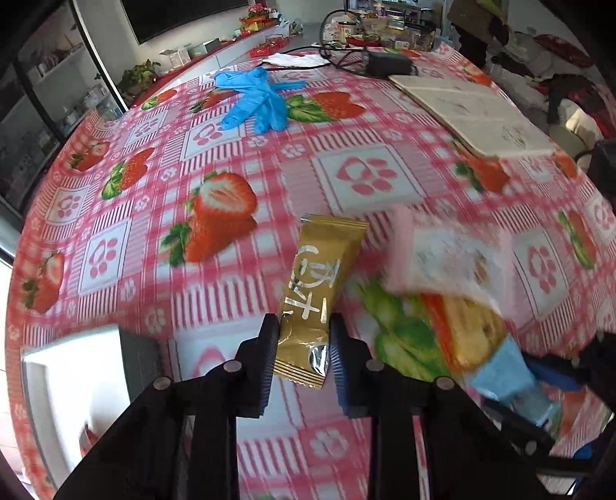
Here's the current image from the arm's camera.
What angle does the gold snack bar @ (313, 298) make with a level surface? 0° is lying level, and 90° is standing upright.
15 degrees.
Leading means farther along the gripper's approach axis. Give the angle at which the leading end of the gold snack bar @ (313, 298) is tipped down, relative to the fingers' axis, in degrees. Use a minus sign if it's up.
-67
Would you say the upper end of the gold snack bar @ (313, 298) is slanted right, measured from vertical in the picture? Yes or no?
Yes.
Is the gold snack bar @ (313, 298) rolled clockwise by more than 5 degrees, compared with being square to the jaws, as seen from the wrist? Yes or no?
Yes.
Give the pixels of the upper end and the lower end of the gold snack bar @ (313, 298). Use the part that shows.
(332, 214) and (291, 382)
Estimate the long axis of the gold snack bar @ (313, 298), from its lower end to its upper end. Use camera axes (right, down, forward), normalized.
[0.23, -0.95, 0.19]
